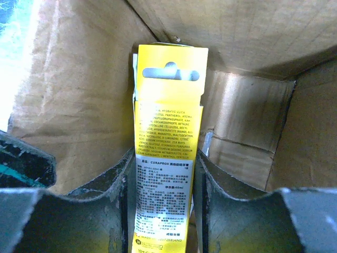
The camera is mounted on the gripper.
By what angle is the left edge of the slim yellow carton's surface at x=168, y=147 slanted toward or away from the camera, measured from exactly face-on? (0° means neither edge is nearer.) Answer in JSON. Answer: {"direction": "away", "degrees": 4}
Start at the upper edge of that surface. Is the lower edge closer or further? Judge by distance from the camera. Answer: further
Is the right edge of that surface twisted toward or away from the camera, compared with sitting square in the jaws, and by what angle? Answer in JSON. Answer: {"direction": "toward", "degrees": 4}
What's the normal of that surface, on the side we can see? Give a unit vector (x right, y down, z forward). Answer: [-0.06, 0.20, -0.98]
